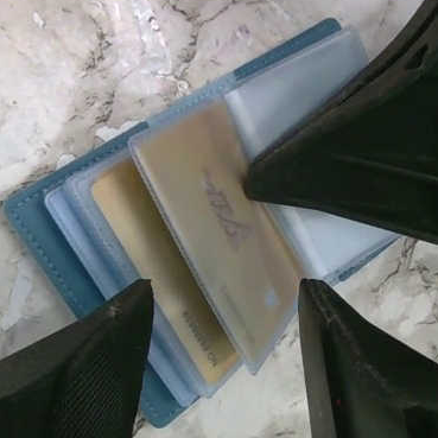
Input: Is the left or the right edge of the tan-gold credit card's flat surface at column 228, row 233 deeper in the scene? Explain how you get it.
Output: Normal (right, down, forward): (0.70, -0.16, -0.69)
Result: The right edge.
